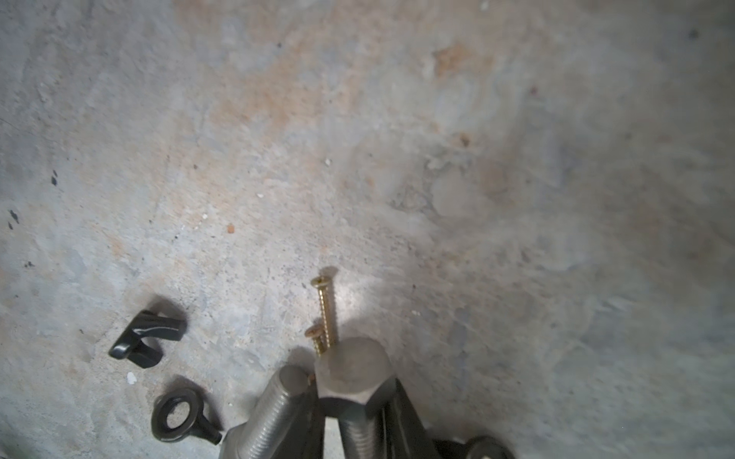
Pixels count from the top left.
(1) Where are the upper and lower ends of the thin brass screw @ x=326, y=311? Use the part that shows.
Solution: x=320, y=275 and x=331, y=348
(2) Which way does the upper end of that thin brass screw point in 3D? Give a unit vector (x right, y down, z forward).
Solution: x=-0.11, y=-0.98, z=-0.15
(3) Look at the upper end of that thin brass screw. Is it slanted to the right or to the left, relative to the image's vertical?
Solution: to the left
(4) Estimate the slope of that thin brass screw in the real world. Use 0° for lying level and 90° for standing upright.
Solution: 1 degree
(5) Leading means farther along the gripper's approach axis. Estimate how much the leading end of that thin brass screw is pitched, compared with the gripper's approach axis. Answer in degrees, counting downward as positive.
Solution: -75
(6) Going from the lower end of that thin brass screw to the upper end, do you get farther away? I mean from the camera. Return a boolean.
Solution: false
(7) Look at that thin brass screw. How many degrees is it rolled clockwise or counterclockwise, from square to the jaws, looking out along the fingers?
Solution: 7 degrees counterclockwise
